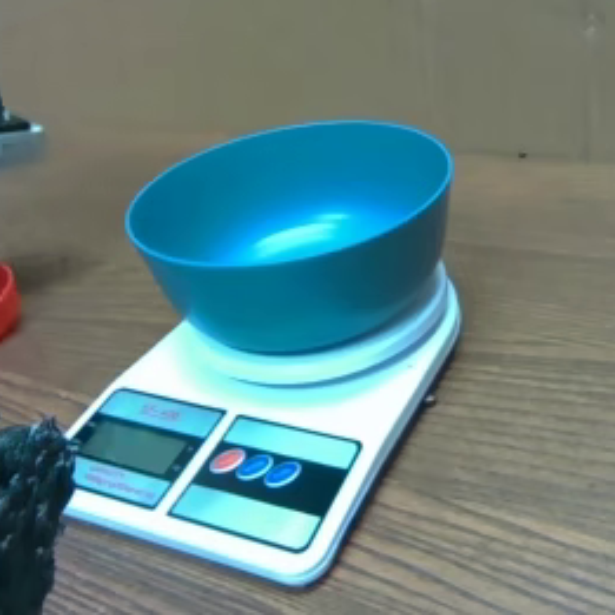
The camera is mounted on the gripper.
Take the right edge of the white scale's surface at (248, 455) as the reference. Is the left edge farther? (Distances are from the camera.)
yes

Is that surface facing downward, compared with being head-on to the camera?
no

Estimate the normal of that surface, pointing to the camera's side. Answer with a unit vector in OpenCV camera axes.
x=-0.23, y=-0.76, z=-0.61

